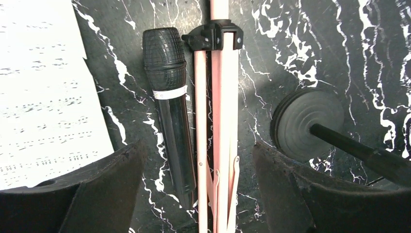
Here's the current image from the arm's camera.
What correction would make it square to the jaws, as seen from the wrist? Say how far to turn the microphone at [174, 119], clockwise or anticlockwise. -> Turn it 7° clockwise.
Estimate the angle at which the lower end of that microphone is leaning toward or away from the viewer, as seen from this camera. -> 25° away.
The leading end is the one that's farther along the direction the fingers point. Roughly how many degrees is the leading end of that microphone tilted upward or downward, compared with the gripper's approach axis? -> 62° up.
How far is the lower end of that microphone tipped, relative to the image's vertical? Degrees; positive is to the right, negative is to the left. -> 9
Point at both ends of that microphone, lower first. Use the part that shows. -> [189, 209] and [159, 28]
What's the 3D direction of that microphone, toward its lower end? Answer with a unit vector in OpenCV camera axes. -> x=0.09, y=0.93, z=0.37
